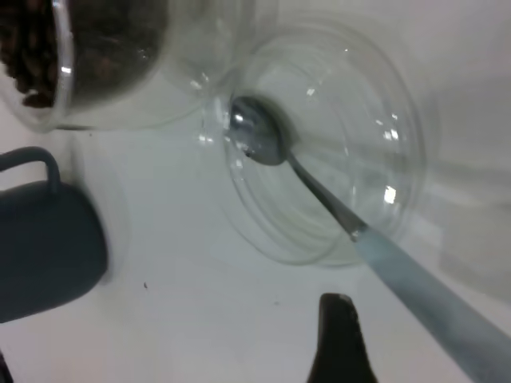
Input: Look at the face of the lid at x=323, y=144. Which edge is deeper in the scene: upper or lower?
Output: the lower edge
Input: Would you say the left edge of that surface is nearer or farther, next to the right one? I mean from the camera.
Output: farther
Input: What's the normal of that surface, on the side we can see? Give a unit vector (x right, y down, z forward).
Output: (-0.72, 0.28, -0.63)
